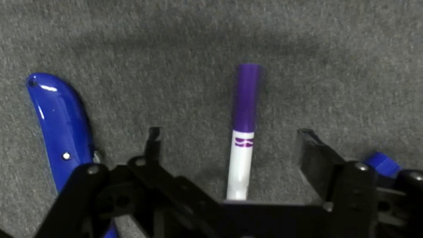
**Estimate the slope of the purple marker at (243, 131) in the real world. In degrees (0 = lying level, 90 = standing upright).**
3°.

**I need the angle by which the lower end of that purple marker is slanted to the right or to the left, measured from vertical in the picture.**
Left by 6°.

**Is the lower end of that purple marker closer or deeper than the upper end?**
Deeper.

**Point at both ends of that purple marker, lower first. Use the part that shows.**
(235, 200) and (250, 63)

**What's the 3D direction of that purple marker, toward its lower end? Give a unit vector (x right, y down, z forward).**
(-0.09, 0.98, 0.18)

